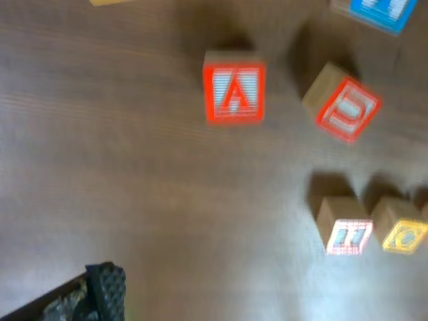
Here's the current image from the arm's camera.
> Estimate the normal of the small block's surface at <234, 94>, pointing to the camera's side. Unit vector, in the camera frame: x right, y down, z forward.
(-0.03, 0.51, -0.86)
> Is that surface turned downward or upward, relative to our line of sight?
downward
